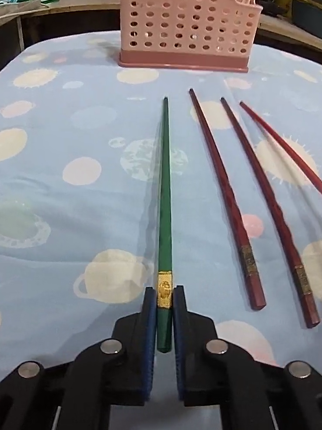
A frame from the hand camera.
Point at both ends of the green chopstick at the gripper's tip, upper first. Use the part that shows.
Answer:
(165, 97) and (164, 352)
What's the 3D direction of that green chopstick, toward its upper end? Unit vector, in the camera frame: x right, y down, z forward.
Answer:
x=0.01, y=-0.75, z=0.66
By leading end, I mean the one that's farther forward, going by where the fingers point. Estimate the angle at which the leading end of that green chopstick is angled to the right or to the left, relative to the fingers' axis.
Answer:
To the right by 1 deg
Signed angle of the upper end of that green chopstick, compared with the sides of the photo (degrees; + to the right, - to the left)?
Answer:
0
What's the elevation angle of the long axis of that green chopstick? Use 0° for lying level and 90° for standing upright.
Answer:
5 deg
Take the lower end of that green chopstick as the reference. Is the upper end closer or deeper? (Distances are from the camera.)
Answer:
Deeper
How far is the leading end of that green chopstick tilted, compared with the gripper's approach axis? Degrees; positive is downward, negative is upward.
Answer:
-35
